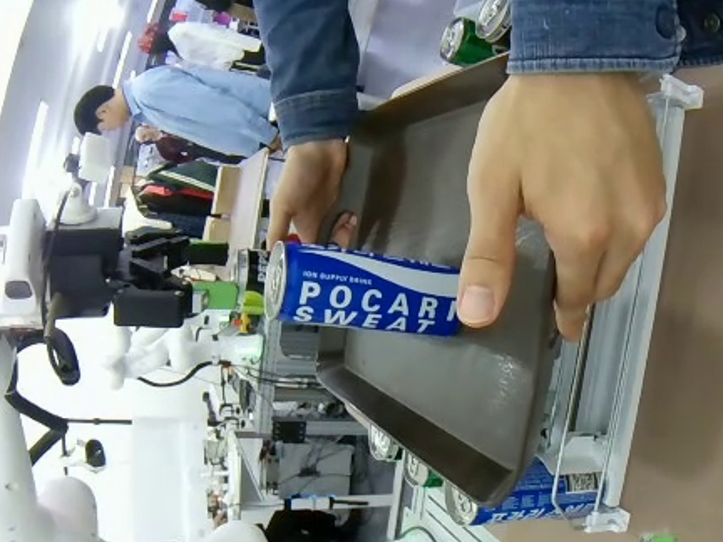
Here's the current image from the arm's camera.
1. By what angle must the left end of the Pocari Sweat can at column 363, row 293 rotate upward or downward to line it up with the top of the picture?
Turn it 8° downward.
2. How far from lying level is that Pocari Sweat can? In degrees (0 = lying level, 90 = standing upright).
87°.
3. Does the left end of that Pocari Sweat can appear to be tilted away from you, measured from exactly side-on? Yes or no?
No.
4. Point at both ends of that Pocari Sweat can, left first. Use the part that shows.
column 265, row 280 and column 462, row 308
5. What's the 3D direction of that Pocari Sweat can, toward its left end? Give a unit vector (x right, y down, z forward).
x=-0.90, y=-0.15, z=-0.40
